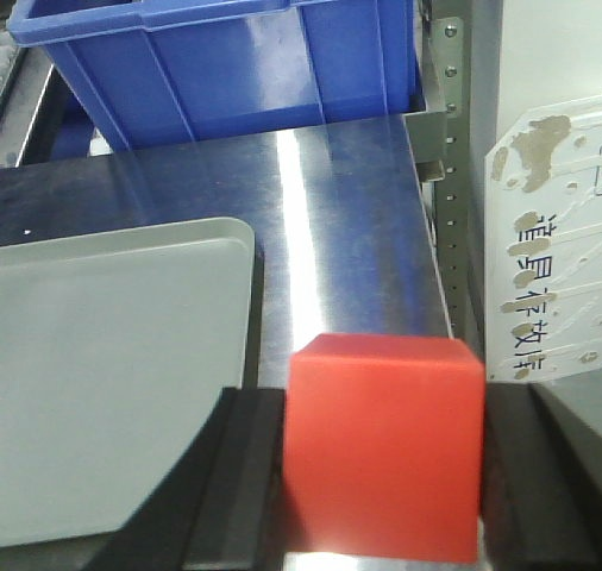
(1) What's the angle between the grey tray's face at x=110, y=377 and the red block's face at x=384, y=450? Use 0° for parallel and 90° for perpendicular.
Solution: 43 deg
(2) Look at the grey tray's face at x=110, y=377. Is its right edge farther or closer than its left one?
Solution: closer
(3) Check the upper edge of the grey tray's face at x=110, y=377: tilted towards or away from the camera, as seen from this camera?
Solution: away
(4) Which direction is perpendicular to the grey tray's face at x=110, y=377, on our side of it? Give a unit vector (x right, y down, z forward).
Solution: (-0.20, -0.64, -0.75)
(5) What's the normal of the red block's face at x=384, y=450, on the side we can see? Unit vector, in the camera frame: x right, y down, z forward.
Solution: (-0.14, 0.06, -0.99)
